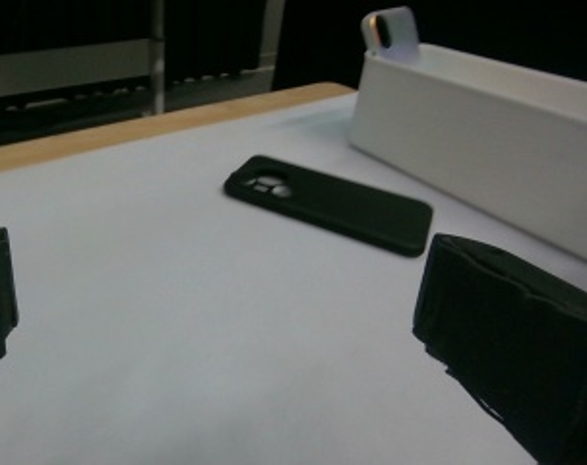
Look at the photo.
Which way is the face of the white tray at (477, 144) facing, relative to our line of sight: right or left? left
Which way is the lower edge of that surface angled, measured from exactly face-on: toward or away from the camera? away from the camera
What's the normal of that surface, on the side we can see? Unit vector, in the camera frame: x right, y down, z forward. x=-0.71, y=0.35, z=-0.61
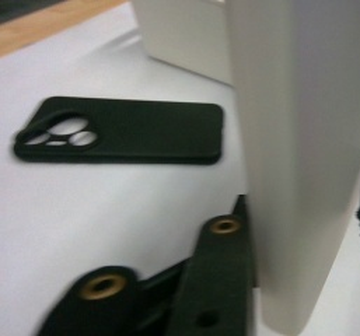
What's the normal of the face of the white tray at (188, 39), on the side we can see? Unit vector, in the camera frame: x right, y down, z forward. x=-0.54, y=0.71, z=-0.45
